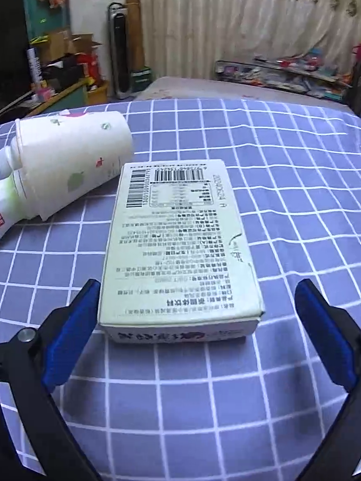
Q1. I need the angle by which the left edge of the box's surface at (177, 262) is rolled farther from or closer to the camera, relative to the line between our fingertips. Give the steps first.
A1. Normal (right, down, forward): (-0.02, -0.62, -0.78)
Line between the fingertips: (1.00, 0.01, -0.07)
Result: Closer to the camera by 2°.

